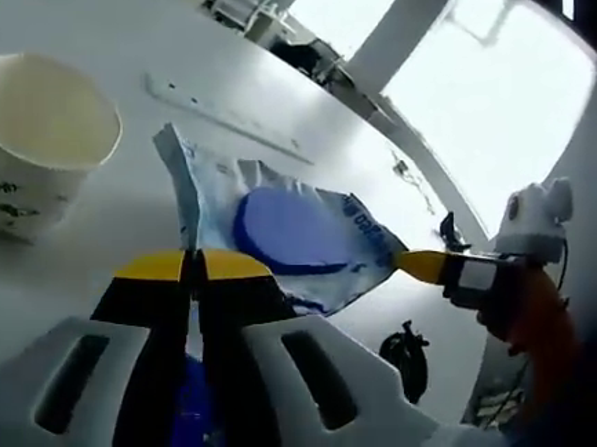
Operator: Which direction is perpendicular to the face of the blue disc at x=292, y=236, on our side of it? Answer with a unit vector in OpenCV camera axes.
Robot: [0.66, -0.54, -0.52]
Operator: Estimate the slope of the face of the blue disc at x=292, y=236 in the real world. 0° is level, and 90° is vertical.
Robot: 3°.
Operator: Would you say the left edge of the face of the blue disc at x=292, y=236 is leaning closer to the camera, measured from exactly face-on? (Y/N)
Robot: Y
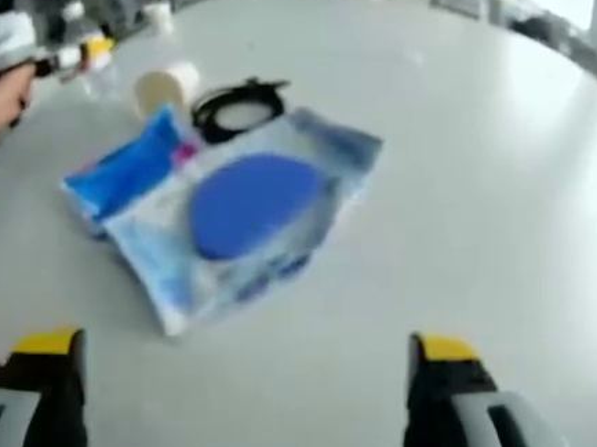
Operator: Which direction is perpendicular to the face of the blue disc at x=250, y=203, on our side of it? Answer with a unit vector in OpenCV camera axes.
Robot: [0.06, -0.54, -0.84]
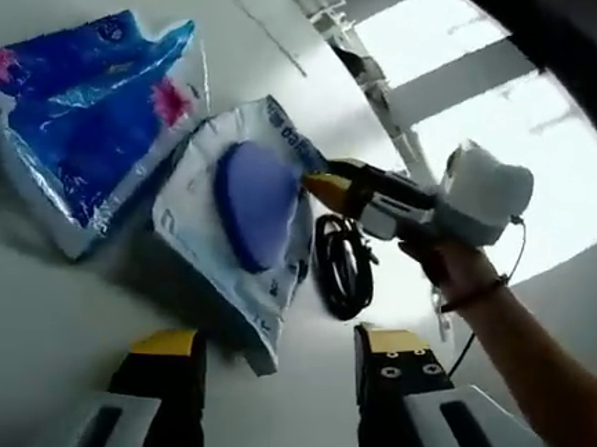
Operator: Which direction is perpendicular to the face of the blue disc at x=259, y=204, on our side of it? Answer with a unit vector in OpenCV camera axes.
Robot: [0.86, -0.29, -0.42]
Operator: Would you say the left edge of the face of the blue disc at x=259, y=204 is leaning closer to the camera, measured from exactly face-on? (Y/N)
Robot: Y
